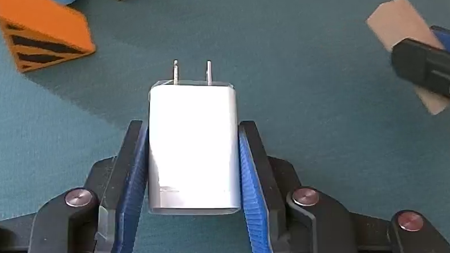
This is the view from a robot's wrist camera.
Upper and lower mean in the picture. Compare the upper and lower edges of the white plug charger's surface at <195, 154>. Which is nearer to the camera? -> the lower edge
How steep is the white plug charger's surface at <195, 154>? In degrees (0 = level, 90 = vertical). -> 10°
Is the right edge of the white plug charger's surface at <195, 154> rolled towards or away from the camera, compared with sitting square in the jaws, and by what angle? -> 3° away from the camera
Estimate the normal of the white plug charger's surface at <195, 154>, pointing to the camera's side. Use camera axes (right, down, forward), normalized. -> (0.15, -0.28, -0.95)
